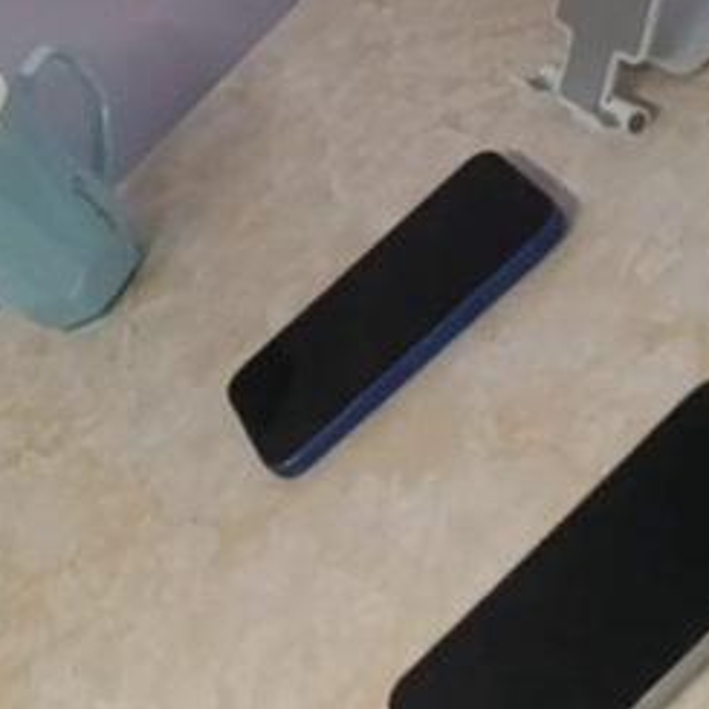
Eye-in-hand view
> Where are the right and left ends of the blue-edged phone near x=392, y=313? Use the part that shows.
x=531, y=177 and x=253, y=449
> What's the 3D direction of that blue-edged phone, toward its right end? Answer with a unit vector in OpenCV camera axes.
(0.72, -0.70, -0.02)
